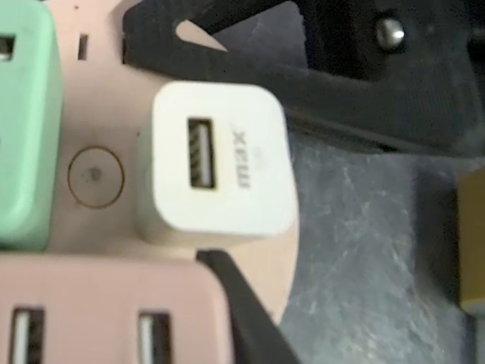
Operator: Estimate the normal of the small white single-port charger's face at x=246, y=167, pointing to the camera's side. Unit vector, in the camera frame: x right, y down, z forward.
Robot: [0.30, -0.30, -0.90]
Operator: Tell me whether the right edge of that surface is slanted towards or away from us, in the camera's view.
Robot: away
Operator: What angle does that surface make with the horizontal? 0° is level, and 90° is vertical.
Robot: 9 degrees
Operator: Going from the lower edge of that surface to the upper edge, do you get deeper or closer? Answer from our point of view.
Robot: deeper
